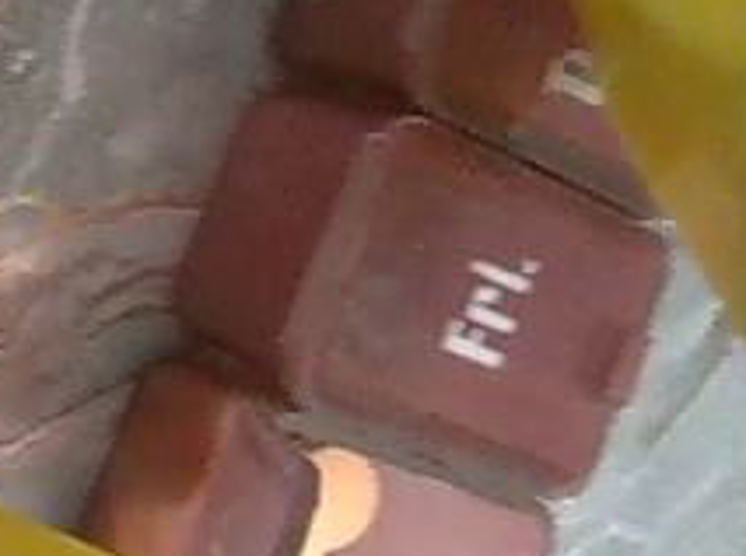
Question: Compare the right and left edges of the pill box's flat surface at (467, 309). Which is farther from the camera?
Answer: Right

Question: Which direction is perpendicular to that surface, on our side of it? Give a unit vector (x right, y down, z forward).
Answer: x=0.64, y=0.28, z=-0.71

